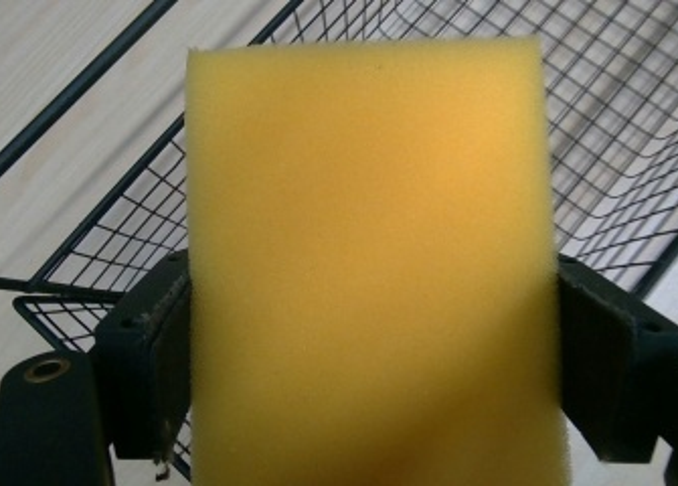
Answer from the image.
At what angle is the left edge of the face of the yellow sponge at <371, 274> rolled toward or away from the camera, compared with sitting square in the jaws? 1° away from the camera
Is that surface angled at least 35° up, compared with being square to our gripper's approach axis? No
